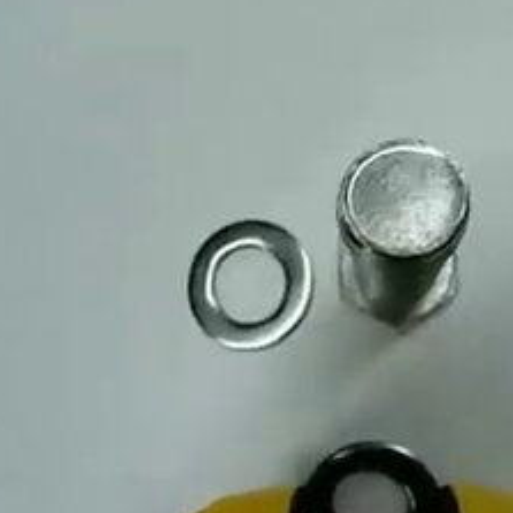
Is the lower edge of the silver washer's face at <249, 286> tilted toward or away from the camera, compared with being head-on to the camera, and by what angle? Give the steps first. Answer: Normal (right, down, forward): x=-0.26, y=-0.18, z=-0.95
Result: toward the camera by 7 degrees
